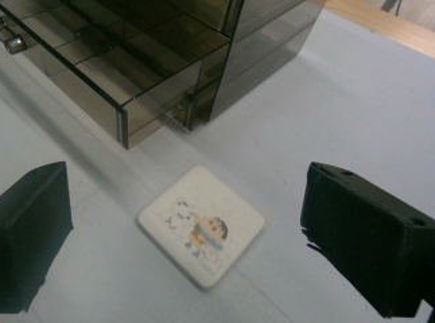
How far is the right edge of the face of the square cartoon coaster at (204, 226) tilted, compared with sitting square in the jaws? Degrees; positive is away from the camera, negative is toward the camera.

2

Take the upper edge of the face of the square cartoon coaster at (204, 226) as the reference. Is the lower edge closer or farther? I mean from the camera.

Closer.

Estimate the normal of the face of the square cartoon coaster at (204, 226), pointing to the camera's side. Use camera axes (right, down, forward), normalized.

x=0.21, y=-0.57, z=-0.79

